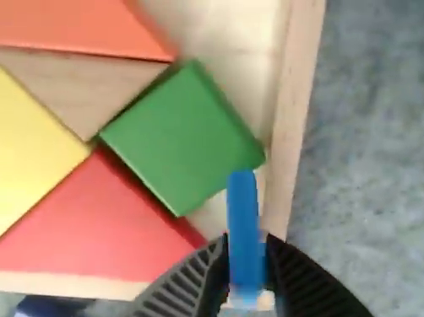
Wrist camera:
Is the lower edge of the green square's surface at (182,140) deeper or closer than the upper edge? deeper
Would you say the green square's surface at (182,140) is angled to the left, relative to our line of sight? yes
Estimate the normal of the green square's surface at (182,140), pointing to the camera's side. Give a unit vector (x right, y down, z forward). [-0.09, 0.39, -0.91]
